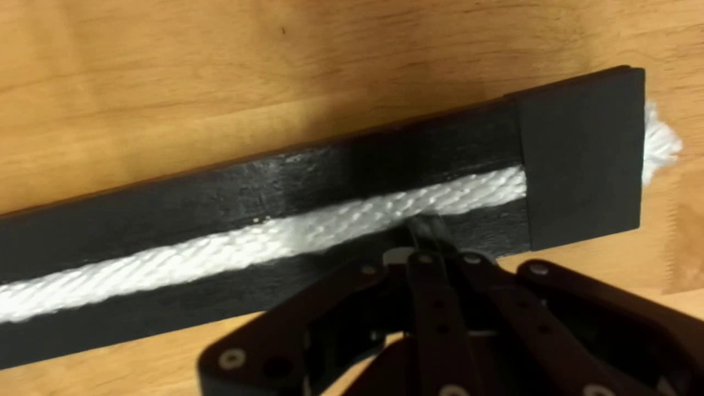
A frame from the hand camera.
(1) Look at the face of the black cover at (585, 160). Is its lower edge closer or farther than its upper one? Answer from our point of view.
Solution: farther
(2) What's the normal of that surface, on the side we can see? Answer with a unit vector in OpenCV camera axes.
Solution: (0.03, 0.30, -0.95)
